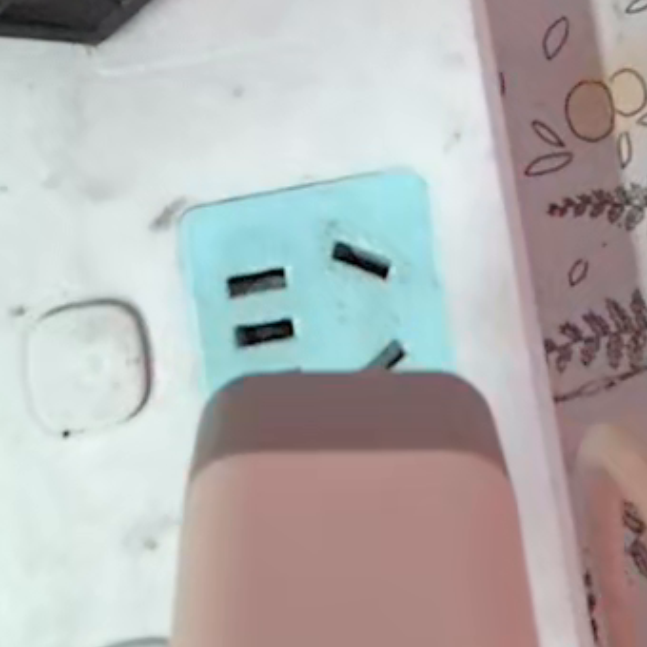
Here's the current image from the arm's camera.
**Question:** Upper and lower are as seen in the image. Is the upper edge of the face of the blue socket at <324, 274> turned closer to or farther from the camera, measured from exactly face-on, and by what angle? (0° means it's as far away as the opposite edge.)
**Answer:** closer to the camera by 3°

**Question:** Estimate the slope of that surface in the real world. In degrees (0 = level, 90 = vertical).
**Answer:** 1°

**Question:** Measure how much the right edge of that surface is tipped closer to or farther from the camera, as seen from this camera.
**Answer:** closer to the camera by 4°

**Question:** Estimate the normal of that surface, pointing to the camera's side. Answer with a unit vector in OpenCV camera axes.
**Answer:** x=-0.08, y=0.09, z=-0.99

